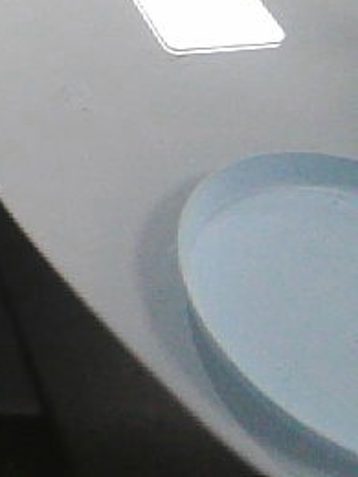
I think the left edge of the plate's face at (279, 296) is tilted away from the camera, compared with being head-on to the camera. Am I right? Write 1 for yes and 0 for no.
0
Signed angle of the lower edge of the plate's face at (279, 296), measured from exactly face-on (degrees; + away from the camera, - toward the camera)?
-38
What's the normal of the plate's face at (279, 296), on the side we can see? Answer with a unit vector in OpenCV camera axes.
(0.27, -0.61, -0.74)
